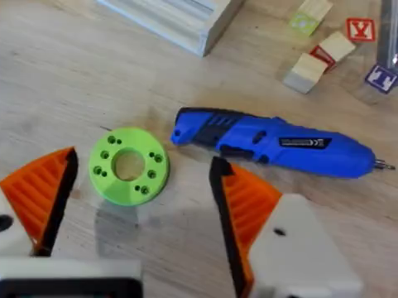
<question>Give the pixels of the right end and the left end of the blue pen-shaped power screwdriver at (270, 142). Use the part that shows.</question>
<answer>(394, 170) and (175, 120)</answer>
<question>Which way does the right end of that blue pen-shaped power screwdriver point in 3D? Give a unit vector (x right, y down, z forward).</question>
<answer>(0.97, 0.24, -0.02)</answer>
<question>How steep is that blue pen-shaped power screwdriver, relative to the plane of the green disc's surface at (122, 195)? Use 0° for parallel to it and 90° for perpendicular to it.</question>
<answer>4 degrees</answer>
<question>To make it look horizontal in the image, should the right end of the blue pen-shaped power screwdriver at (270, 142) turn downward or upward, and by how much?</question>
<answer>turn it 13 degrees up</answer>
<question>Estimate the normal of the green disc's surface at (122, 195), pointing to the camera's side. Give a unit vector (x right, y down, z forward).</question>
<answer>(0.11, -0.24, -0.96)</answer>
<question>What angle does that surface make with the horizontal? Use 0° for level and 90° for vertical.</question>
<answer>1 degree</answer>
